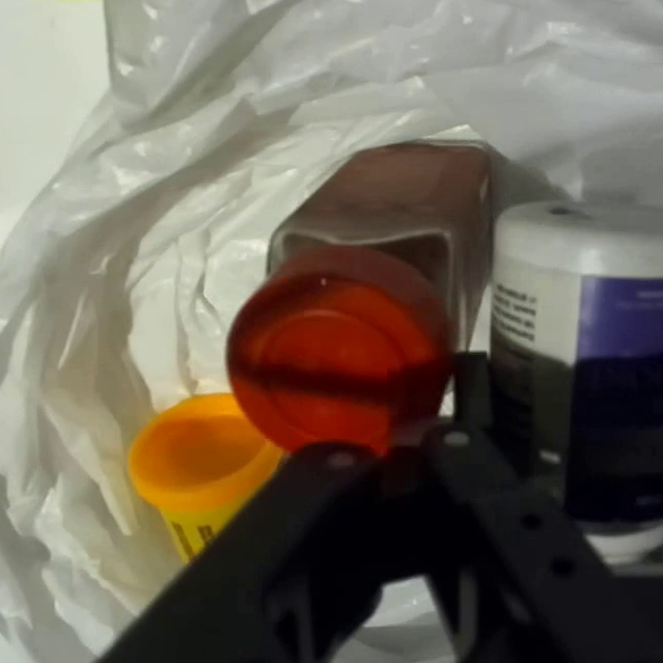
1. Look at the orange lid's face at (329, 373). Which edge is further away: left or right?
Left
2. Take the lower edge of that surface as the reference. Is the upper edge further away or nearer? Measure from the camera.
Nearer
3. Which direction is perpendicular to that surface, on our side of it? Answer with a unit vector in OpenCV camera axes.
(-0.26, 0.44, -0.86)
